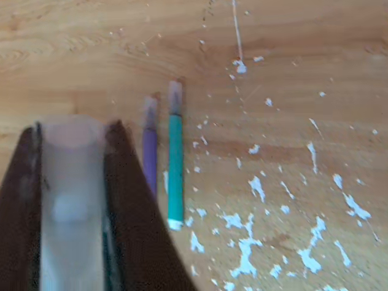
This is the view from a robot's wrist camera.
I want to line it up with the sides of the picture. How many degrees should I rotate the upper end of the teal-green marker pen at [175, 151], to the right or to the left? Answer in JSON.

{"turn": "none", "degrees": 0}

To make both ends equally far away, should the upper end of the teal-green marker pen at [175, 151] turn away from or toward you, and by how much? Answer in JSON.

{"turn": "toward", "degrees": 13}

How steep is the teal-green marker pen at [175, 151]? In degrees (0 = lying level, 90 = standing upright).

0 deg

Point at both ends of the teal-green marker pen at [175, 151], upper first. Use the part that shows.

[175, 81] and [175, 230]

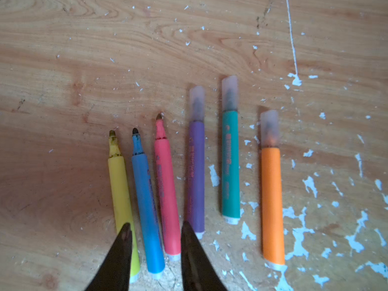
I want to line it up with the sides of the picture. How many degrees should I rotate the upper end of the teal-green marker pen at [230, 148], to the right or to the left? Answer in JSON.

{"turn": "right", "degrees": 1}

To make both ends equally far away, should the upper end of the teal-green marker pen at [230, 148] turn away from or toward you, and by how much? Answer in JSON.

{"turn": "toward", "degrees": 10}

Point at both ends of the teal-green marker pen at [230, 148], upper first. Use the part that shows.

[229, 76] and [231, 224]

